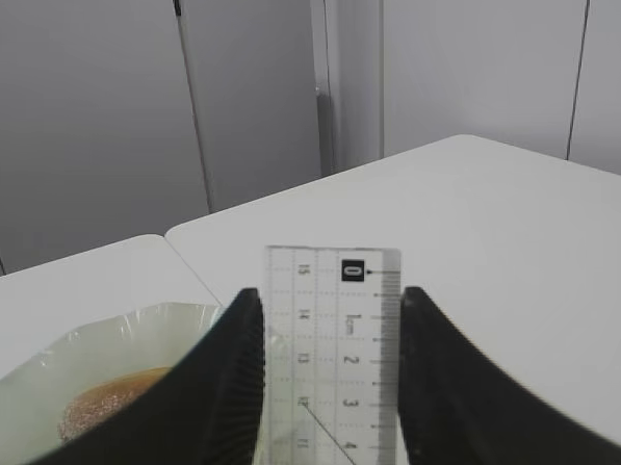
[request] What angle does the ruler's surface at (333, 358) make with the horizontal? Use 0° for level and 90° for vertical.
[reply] 69°
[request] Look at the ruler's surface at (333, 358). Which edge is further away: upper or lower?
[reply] lower
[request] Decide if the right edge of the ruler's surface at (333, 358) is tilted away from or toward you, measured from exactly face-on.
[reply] toward
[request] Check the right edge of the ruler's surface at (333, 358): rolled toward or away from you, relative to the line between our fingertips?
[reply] toward
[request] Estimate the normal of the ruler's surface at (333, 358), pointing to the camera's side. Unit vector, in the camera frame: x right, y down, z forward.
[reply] x=-0.20, y=0.12, z=-0.97
